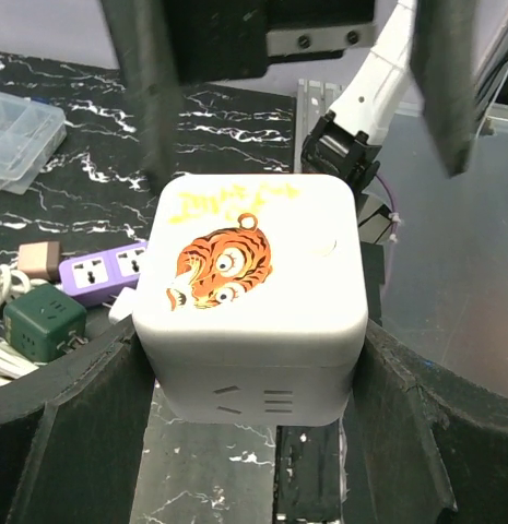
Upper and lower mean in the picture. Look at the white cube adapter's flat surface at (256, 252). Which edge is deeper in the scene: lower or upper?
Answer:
the upper edge
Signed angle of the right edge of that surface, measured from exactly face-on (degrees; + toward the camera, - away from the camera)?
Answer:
5
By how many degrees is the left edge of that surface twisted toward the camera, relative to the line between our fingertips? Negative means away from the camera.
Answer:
-3
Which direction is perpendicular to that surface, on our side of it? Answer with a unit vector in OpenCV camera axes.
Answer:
(-0.06, -0.65, -0.76)
